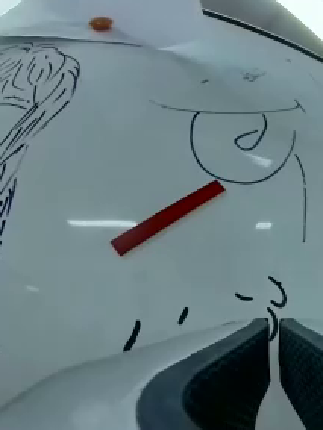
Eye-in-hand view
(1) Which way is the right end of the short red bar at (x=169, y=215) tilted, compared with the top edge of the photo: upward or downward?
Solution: upward
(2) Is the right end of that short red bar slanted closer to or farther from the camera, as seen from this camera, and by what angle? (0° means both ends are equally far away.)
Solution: 20 degrees farther from the camera
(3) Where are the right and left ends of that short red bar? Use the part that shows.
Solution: (x=222, y=184) and (x=115, y=249)
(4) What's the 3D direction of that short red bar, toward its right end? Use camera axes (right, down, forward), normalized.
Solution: [0.82, -0.50, 0.29]
